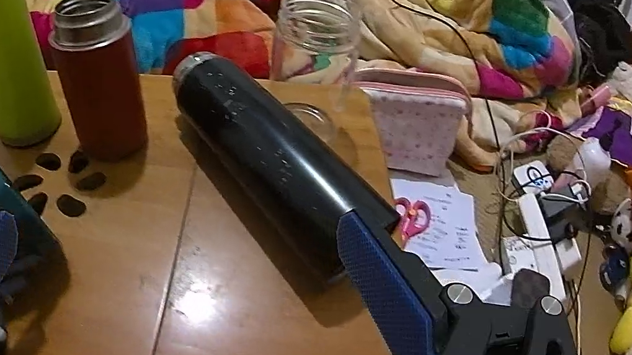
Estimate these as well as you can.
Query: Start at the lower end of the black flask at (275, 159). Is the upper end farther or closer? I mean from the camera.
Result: farther
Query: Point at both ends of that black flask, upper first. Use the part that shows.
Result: (186, 59) and (360, 260)
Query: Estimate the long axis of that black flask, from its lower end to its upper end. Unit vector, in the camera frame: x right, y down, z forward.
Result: x=-0.62, y=-0.68, z=0.39
